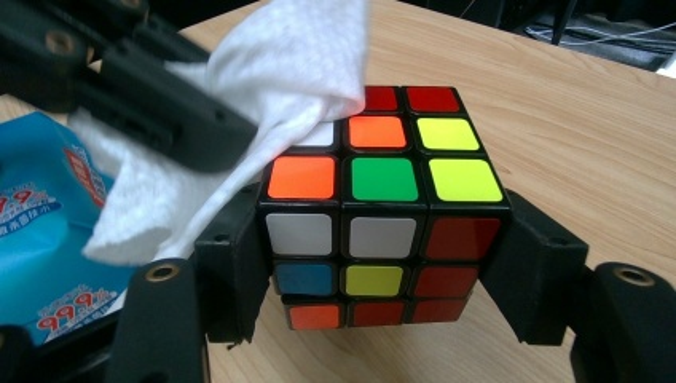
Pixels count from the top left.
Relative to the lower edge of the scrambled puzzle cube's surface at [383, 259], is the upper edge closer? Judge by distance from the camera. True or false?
true
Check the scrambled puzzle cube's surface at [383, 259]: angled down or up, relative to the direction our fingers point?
down
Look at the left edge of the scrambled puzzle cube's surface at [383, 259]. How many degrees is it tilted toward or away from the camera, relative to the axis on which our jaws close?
1 deg toward the camera
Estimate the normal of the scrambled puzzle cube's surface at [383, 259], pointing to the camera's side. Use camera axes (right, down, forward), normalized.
[0.02, 0.66, -0.75]
